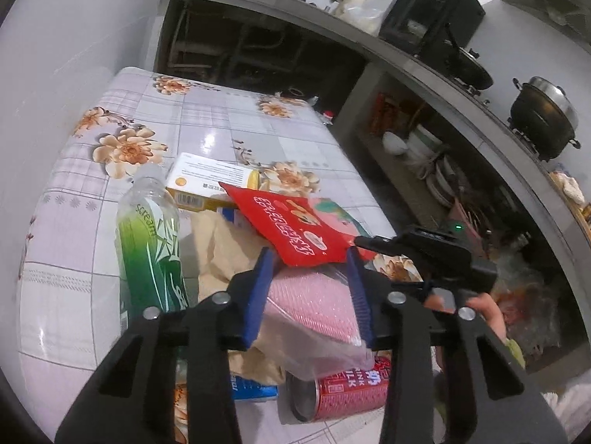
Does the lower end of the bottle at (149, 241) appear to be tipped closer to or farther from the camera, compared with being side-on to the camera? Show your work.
Ends: lower (162, 318); upper (148, 163)
Axis, upper to lower (right, down, forward): [0.39, 0.81, -0.45]
Result: closer to the camera

